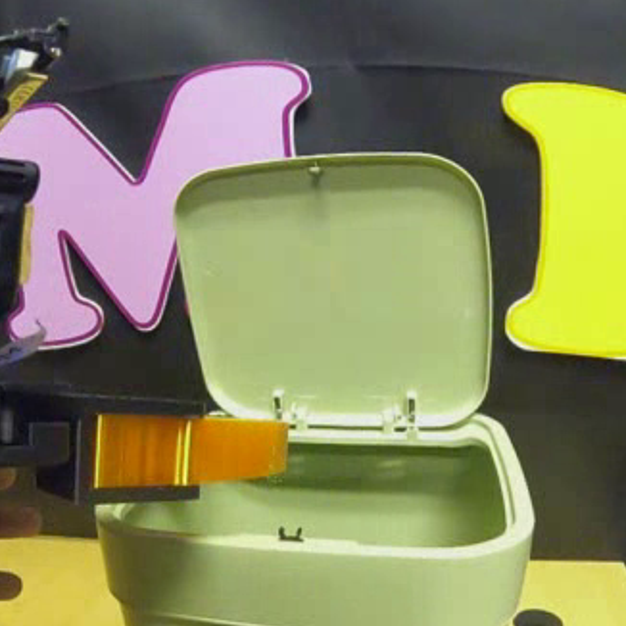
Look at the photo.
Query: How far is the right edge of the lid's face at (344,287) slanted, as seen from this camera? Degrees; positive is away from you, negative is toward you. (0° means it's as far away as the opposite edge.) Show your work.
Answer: Normal (right, down, forward): x=-0.17, y=0.23, z=-0.96
Result: -7
